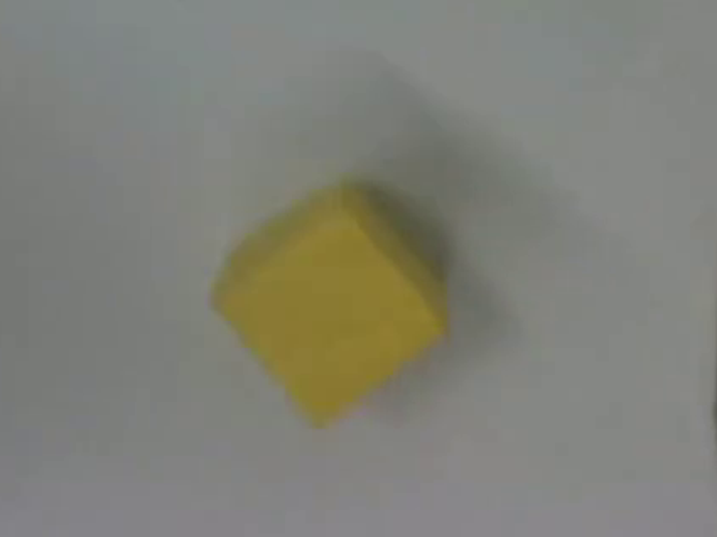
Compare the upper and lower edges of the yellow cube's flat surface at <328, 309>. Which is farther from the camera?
the lower edge
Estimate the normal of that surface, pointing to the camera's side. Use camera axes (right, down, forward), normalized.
(-0.01, 0.26, -0.97)
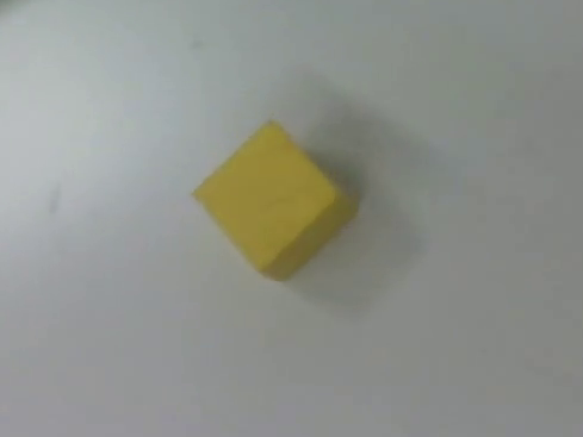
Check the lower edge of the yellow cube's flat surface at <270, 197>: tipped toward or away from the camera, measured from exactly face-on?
toward the camera
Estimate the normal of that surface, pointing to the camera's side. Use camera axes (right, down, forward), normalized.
(-0.22, -0.19, -0.96)
